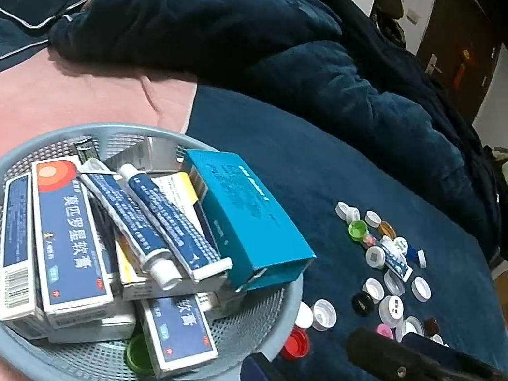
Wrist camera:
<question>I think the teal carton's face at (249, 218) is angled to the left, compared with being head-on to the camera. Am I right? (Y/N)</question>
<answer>N</answer>
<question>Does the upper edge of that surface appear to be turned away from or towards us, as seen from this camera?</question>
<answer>away from us</answer>
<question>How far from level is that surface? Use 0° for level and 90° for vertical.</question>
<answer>3 degrees</answer>
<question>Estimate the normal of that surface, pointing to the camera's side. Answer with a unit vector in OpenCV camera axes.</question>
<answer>(0.34, -0.77, -0.55)</answer>
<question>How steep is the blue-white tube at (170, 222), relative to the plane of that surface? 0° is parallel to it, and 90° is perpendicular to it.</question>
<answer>5 degrees</answer>
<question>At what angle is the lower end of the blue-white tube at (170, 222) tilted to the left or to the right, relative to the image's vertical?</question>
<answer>38 degrees to the right</answer>
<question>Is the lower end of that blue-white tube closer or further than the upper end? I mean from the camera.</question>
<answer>closer</answer>
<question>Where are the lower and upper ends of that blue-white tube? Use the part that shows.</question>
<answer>(215, 281) and (123, 164)</answer>
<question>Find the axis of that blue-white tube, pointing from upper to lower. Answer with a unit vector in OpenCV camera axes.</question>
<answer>(0.66, 0.67, -0.35)</answer>
